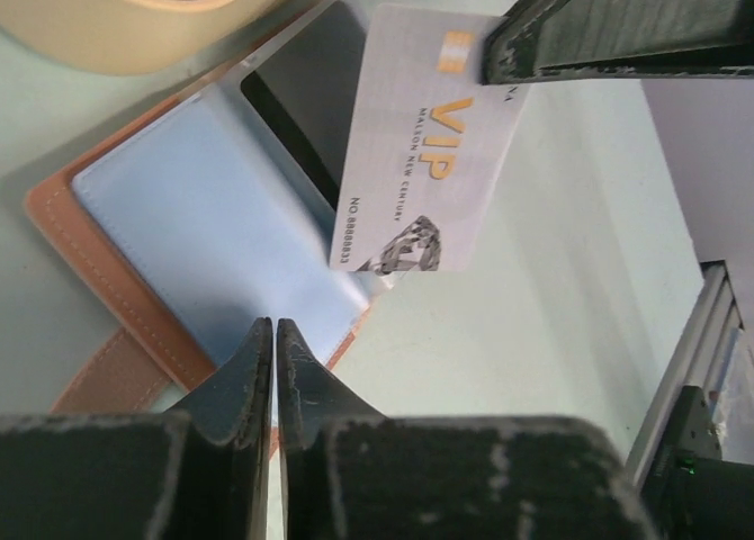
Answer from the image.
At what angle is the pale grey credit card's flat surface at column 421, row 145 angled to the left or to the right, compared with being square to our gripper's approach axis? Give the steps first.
Normal (right, down, forward): x=0.28, y=0.55, z=-0.79
Fingers: x=-0.13, y=-0.77, z=0.63
Result: To the right by 7°.

